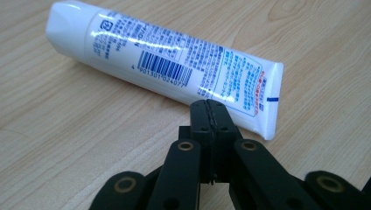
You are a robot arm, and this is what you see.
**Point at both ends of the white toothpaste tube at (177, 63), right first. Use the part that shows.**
(290, 100) and (47, 21)

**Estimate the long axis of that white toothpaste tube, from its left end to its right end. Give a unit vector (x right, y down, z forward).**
x=0.95, y=0.28, z=0.16

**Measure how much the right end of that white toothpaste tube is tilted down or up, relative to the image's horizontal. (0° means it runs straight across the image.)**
18° down.

